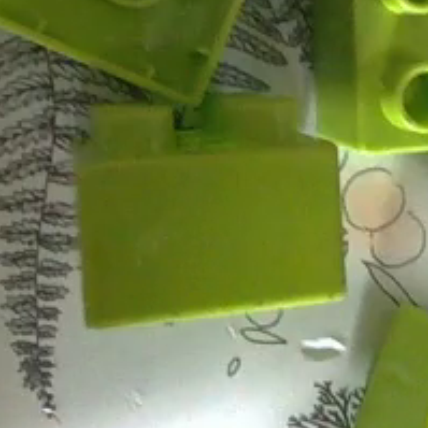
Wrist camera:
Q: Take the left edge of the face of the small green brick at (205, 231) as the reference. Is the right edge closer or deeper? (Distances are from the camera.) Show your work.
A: Normal (right, down, forward): [0.18, 0.17, -0.97]
Result: Deeper.
